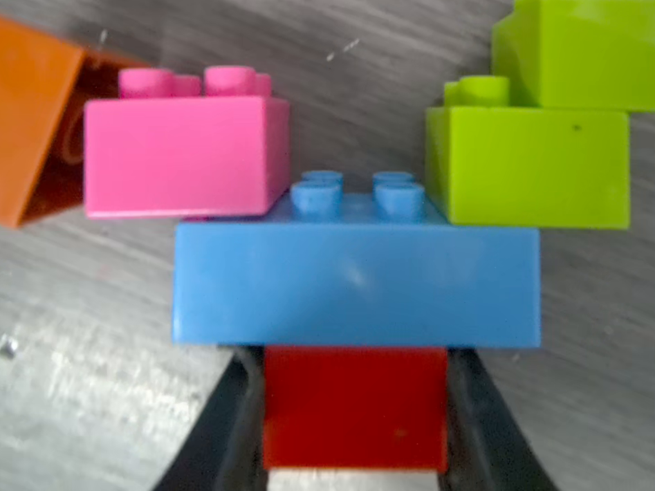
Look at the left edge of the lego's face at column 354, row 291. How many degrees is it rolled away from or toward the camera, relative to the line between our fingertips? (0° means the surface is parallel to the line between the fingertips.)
0°.
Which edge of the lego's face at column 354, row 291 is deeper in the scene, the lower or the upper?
Lower.
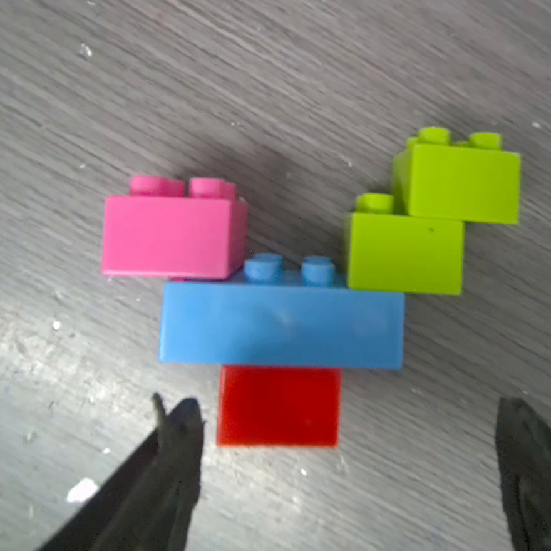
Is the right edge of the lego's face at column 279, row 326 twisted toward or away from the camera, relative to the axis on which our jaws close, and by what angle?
6° away.
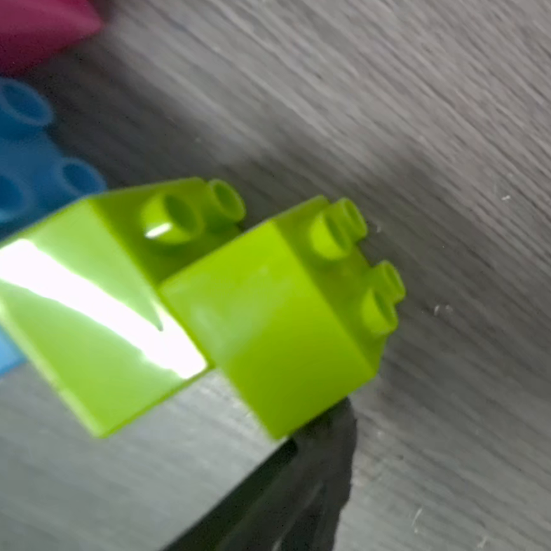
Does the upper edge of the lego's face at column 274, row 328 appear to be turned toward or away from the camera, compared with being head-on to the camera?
Toward.
